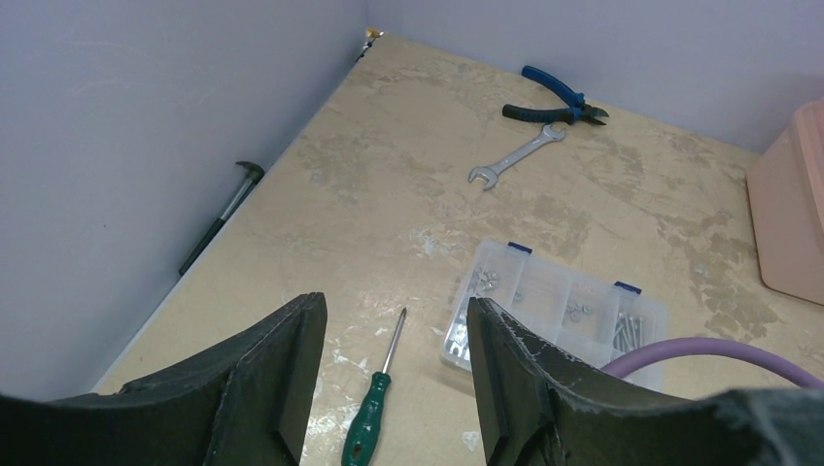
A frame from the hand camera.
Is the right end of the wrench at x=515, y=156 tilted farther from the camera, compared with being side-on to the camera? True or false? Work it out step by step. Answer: Ends: right x=562, y=125; left x=472, y=185
Axis, left to right (right, down, forward): [0.77, -0.52, 0.36]
Result: True
